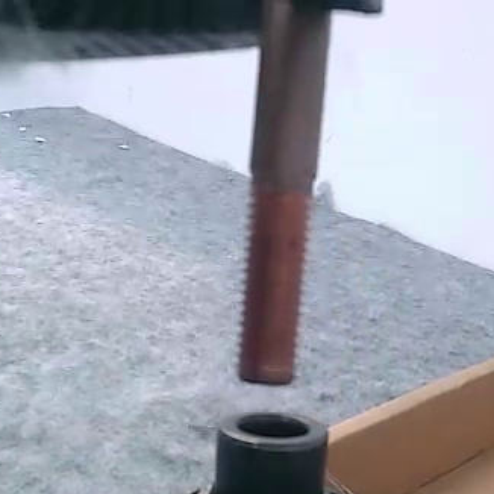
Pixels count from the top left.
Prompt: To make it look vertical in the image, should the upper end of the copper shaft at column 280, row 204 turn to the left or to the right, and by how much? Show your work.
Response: Ends: upper column 299, row 1; lower column 264, row 383
Result: Turn it 5° left

